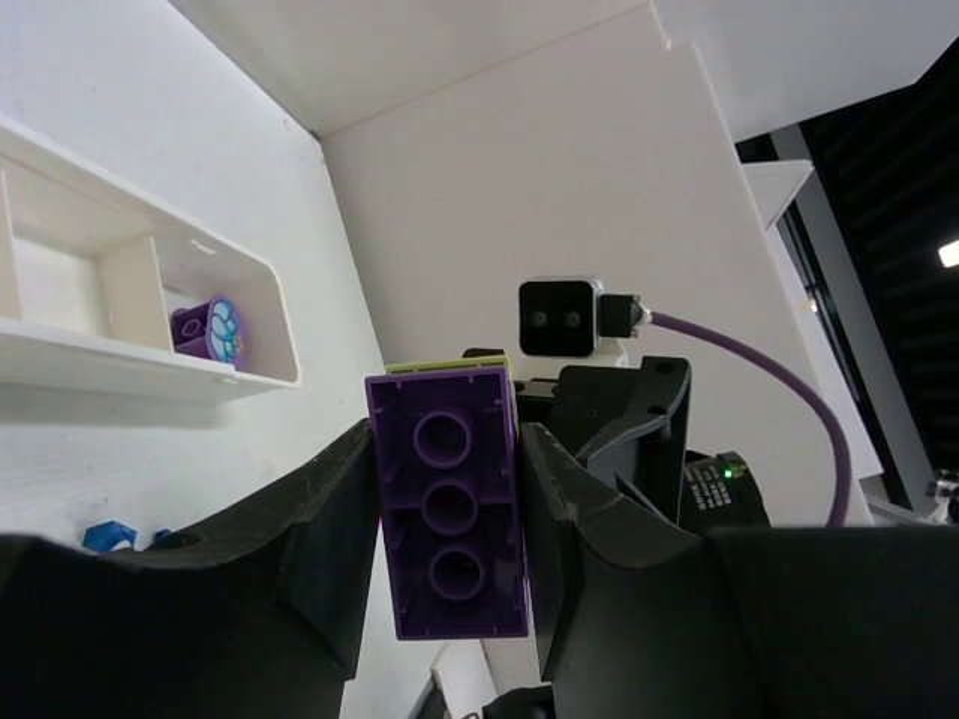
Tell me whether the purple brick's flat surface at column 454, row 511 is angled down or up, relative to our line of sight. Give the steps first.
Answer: Normal (right, down, forward): (-0.13, 0.08, -0.99)
Result: down
